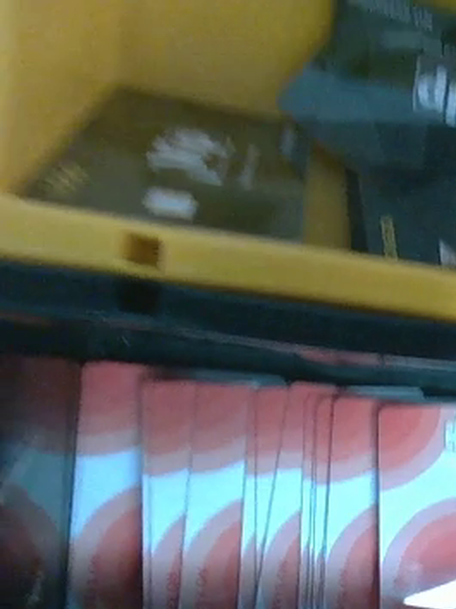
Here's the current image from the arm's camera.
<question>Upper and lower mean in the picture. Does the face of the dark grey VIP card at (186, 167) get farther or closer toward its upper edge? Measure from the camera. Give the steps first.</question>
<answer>Normal (right, down, forward): (0.06, -0.85, -0.52)
Result: farther</answer>
